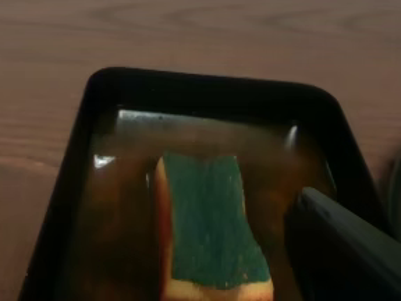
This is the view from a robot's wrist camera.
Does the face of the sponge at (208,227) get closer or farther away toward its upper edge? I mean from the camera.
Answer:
Farther away.
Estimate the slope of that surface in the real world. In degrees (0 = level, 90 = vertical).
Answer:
1°.
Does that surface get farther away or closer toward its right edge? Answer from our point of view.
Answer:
Farther away.
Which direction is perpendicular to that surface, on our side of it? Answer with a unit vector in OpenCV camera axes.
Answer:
x=0.13, y=-0.71, z=-0.69
